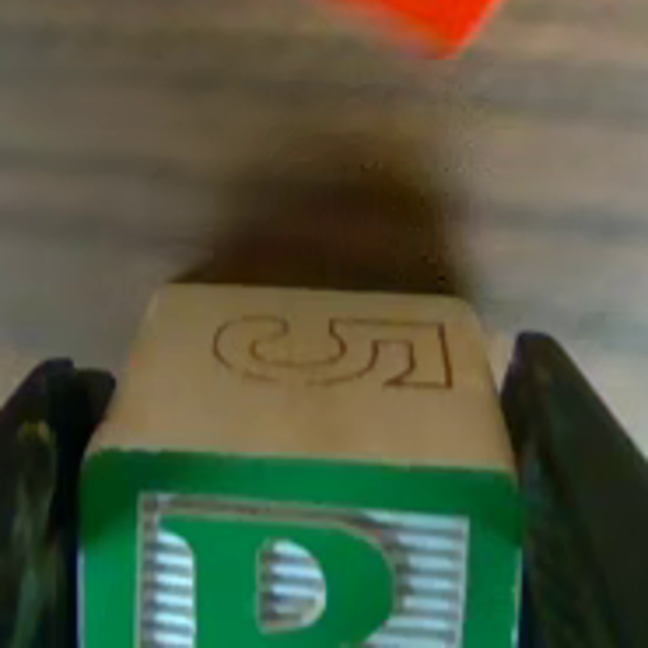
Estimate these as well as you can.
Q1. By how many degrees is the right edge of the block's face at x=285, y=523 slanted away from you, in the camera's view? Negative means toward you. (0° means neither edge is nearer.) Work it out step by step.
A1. Normal (right, down, forward): (0.00, 0.33, -0.94)
Result: -2

